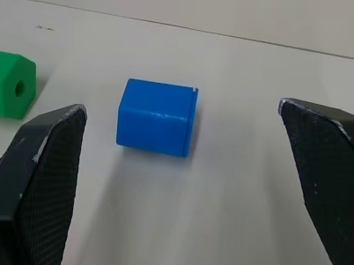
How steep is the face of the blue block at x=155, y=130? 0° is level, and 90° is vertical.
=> 62 degrees
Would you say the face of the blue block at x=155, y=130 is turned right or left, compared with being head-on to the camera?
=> left
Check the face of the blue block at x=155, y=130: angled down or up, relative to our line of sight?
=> down
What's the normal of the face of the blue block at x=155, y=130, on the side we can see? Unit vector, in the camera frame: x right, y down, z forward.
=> (-0.12, 0.46, -0.88)
